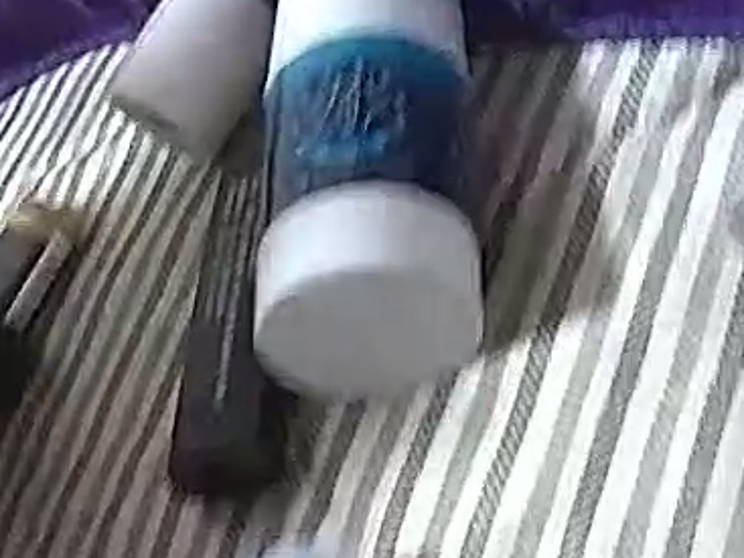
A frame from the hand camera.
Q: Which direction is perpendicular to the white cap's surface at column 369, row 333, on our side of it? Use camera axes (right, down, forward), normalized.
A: x=0.03, y=0.77, z=-0.64
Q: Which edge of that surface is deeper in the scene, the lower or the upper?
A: the lower edge
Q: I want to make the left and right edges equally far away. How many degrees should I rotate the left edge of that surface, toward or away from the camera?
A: turn it 4 deg away from the camera
